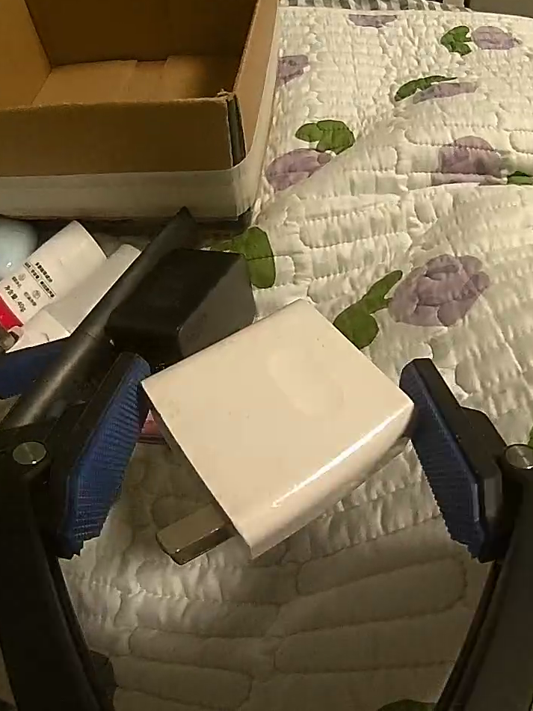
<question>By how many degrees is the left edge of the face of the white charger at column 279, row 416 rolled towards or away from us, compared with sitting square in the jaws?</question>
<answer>towards us by 1 degree</answer>
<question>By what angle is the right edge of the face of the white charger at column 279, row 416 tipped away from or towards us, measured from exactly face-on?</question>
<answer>away from us by 1 degree</answer>
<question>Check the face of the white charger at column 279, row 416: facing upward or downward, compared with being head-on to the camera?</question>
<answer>upward</answer>
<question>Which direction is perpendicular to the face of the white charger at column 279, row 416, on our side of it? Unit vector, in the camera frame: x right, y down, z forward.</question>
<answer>[0.00, -0.58, -0.81]</answer>
